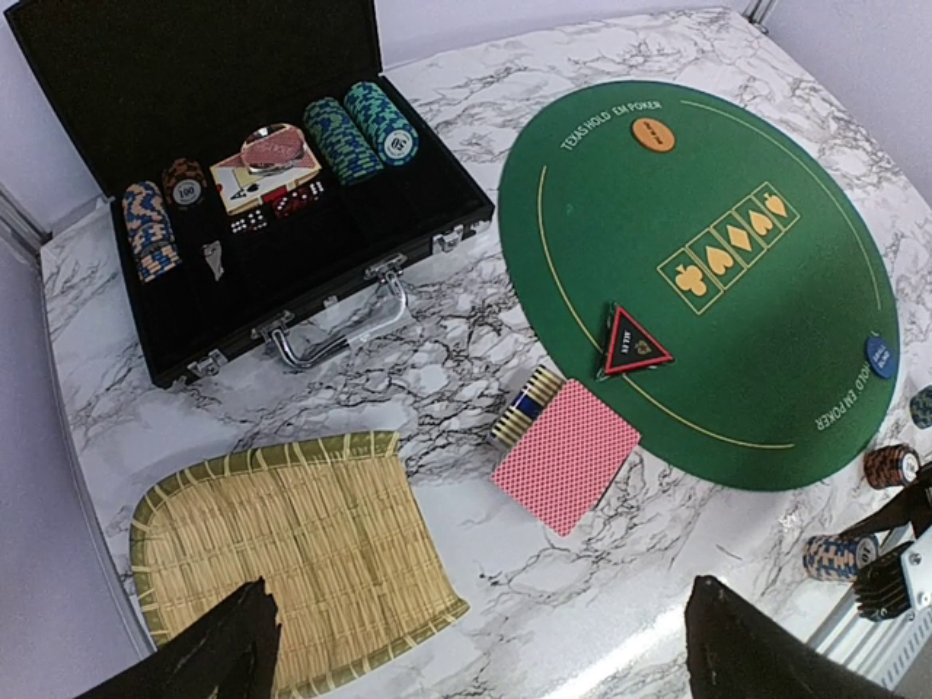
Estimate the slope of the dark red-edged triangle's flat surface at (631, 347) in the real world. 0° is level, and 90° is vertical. 1 degree
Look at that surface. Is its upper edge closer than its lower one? No
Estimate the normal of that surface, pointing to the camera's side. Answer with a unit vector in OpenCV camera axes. [0.06, -0.35, -0.93]
